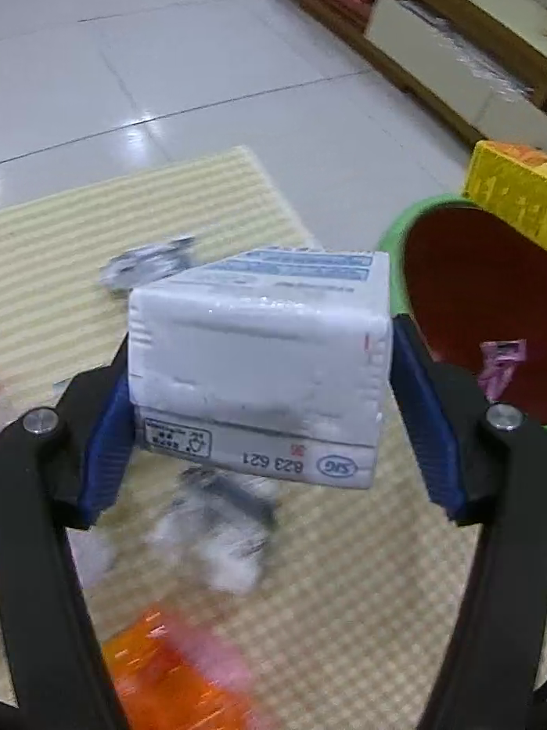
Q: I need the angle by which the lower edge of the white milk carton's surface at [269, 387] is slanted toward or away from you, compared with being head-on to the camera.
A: 22 degrees away from me
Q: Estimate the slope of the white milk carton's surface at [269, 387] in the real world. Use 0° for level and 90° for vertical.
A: 50 degrees
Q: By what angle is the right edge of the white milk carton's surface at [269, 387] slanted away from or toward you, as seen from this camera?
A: 14 degrees toward me
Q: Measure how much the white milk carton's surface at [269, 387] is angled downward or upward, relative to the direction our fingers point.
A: 15 degrees upward
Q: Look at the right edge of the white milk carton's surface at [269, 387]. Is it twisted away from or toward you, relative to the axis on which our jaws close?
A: toward me
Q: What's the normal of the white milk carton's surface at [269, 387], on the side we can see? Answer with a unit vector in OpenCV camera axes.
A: [-0.21, 0.32, -0.92]
